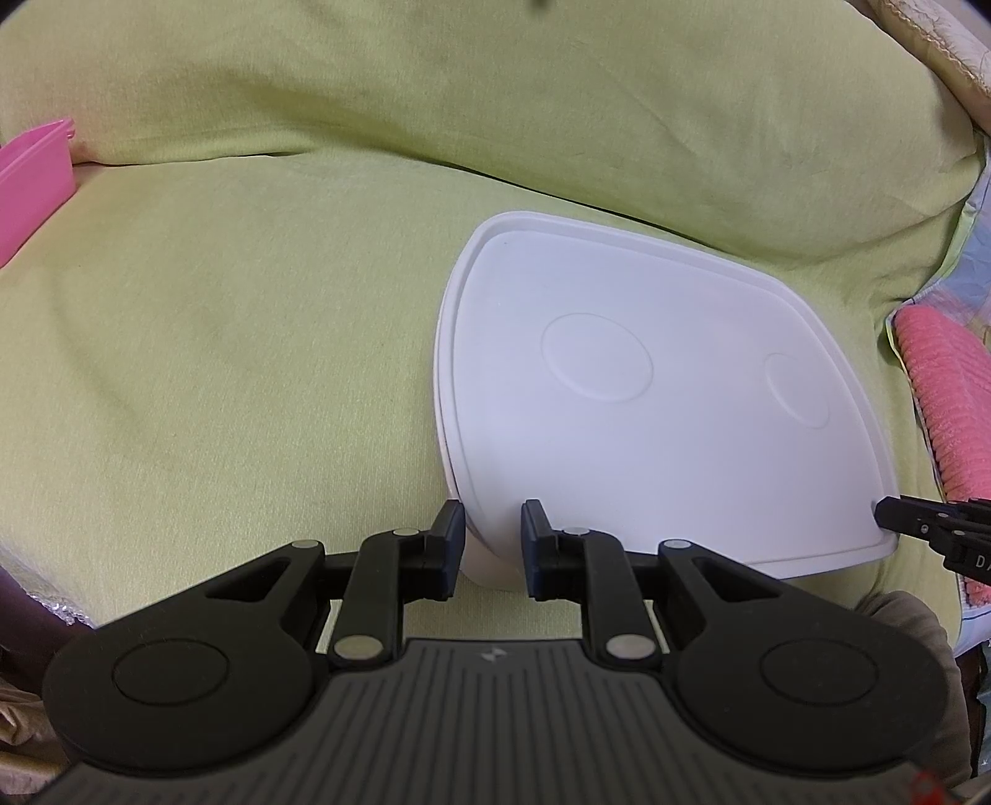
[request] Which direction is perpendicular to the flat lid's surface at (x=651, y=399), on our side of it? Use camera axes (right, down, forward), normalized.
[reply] (0.22, -0.55, -0.81)
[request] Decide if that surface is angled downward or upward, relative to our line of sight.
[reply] up
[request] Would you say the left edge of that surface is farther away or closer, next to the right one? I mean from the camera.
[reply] closer
